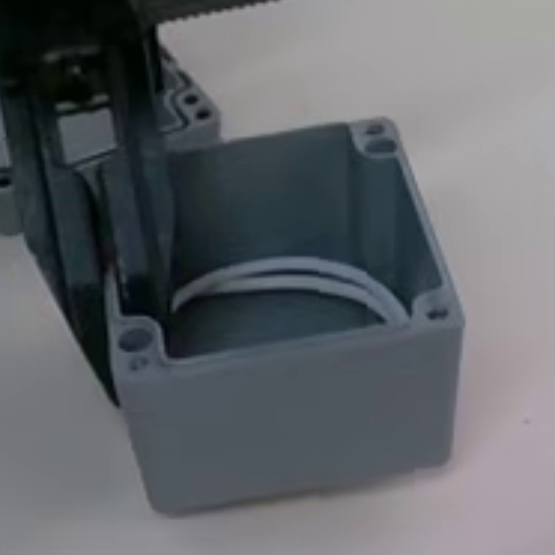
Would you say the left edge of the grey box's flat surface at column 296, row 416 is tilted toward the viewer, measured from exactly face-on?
yes

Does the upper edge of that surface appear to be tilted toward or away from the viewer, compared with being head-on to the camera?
toward the viewer

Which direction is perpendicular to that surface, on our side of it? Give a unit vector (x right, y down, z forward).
(0.20, 0.62, -0.76)

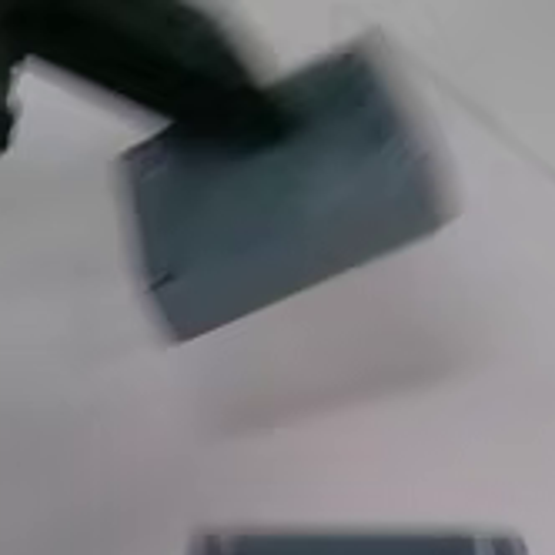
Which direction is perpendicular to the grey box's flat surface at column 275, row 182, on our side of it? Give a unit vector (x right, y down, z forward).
(-0.32, -0.65, -0.69)

